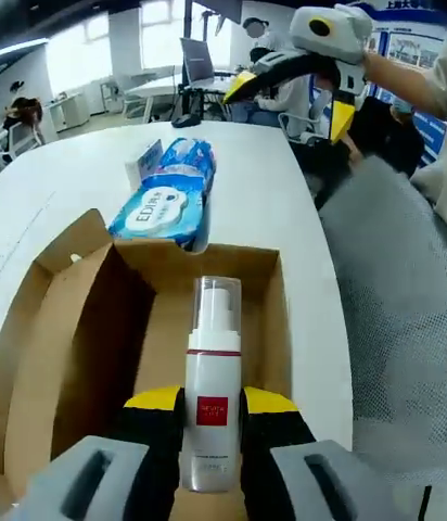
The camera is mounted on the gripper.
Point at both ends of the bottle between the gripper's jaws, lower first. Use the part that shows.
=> 208,492 and 218,277
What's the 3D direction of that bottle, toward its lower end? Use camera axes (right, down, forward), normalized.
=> x=-0.02, y=0.88, z=-0.47
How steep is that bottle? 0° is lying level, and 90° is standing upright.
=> 11 degrees
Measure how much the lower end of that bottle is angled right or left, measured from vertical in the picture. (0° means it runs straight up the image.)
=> 3 degrees left
